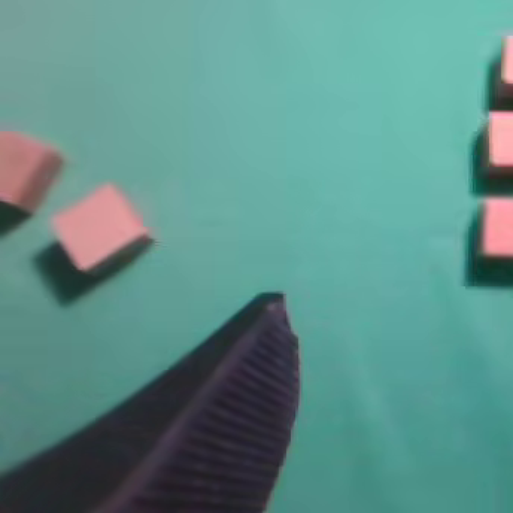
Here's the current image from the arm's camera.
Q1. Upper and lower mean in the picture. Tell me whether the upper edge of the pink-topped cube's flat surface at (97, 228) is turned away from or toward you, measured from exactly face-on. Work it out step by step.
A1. Normal (right, down, forward): (-0.05, -0.14, -0.99)
Result: away from me

